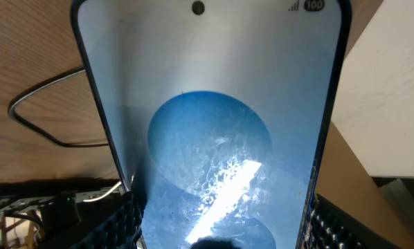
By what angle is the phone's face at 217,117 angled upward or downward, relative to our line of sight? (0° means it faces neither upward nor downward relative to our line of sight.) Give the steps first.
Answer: Normal (right, down, forward): [-0.14, 0.37, -0.92]
Result: downward by 20°
